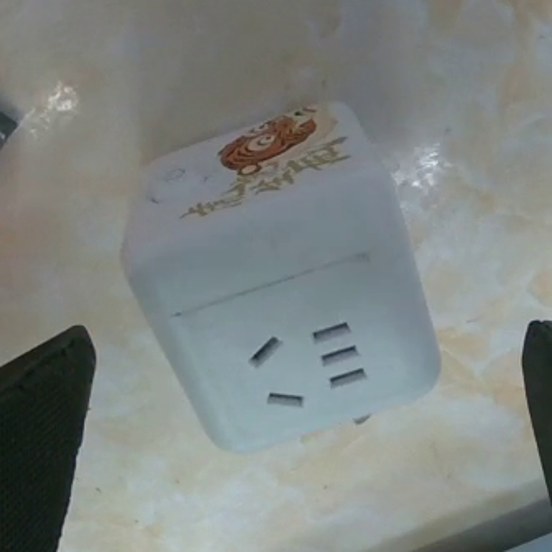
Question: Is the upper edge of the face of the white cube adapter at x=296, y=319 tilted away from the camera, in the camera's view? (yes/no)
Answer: no

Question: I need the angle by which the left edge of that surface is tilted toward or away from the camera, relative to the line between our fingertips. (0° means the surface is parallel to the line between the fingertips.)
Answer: toward by 7 degrees

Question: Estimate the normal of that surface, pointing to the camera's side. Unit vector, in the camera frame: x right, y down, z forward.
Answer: [0.07, 0.51, -0.86]

